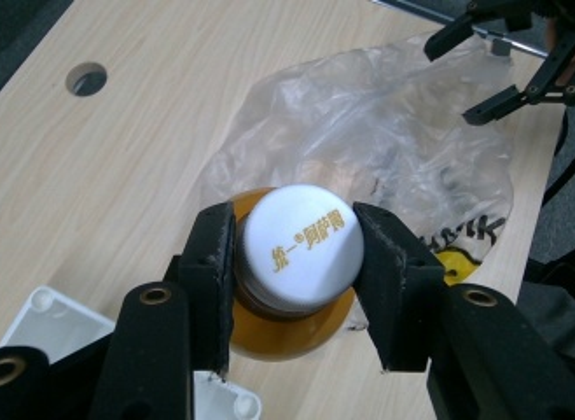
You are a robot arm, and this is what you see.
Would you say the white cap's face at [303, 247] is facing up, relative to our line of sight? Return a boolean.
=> true
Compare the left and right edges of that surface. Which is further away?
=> right
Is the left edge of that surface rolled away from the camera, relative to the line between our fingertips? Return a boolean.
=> false
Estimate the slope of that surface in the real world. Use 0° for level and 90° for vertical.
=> 11 degrees
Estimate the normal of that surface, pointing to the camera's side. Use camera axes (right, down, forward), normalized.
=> [0.23, -0.26, -0.94]
